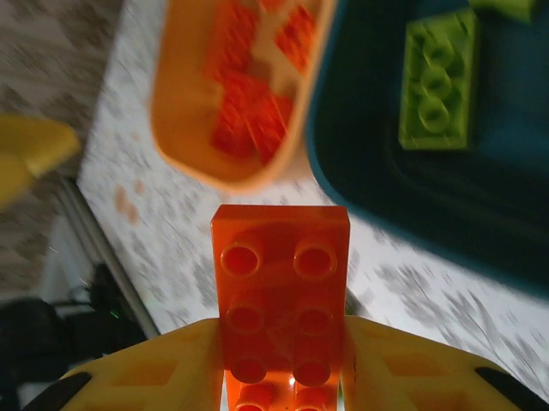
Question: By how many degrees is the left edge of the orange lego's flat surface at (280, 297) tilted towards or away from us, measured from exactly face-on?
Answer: away from us by 1 degree

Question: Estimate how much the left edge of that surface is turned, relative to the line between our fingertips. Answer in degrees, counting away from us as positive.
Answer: 1

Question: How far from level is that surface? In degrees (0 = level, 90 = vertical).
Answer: 42 degrees

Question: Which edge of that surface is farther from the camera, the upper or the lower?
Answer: the lower edge

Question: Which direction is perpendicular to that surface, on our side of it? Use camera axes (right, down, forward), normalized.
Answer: x=-0.03, y=0.27, z=-0.96

